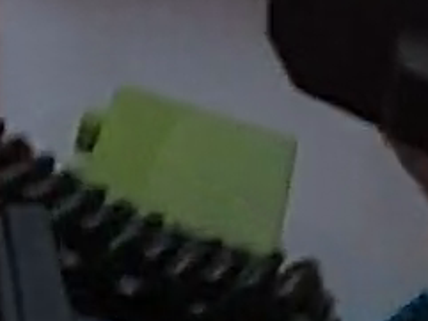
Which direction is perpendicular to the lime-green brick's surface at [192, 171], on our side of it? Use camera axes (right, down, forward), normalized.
x=0.26, y=-0.65, z=-0.71
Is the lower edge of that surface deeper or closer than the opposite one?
Closer
